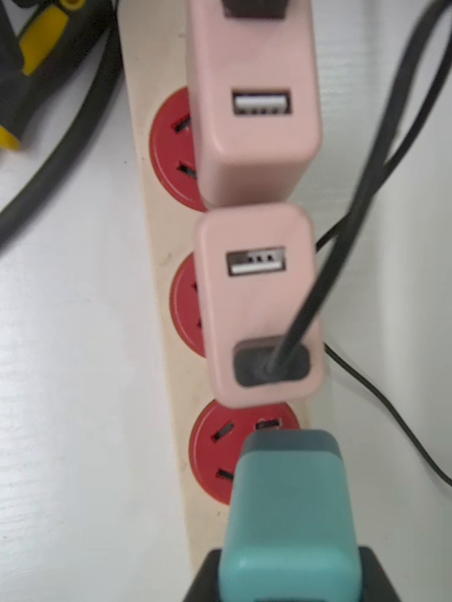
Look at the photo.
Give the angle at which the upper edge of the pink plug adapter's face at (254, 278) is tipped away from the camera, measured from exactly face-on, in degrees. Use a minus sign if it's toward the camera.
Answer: 5
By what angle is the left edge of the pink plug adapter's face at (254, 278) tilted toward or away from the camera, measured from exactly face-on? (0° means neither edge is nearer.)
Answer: toward by 4°
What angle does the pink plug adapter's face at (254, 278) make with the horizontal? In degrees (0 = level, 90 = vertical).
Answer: 6°
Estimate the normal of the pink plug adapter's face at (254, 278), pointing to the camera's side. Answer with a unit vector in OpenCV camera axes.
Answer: (0.00, -0.04, -1.00)
